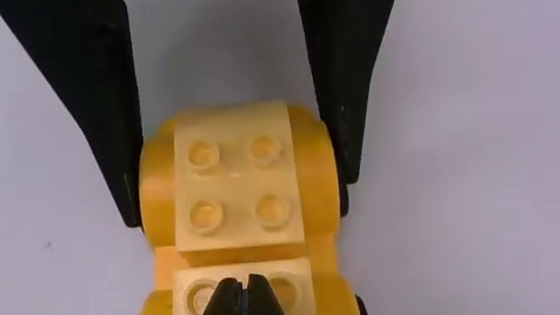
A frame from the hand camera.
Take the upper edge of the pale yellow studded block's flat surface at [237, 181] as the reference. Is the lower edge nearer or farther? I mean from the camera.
nearer
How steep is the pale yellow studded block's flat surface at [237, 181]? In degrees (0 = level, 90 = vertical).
1 deg
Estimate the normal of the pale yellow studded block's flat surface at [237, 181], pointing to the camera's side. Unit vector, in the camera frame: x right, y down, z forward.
x=-0.01, y=-0.39, z=-0.92
